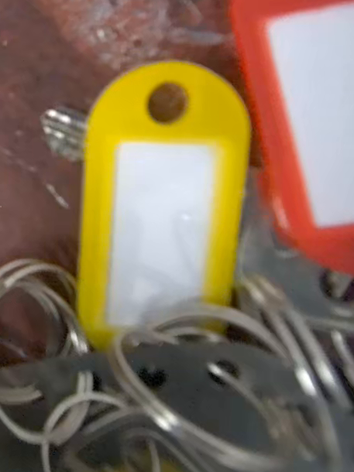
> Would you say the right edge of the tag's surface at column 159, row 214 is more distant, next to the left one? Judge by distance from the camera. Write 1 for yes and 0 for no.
1
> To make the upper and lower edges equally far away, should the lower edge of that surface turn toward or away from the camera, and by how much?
Turn it 9 degrees toward the camera.
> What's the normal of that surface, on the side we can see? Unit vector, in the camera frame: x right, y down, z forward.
(0.22, 0.18, -0.96)
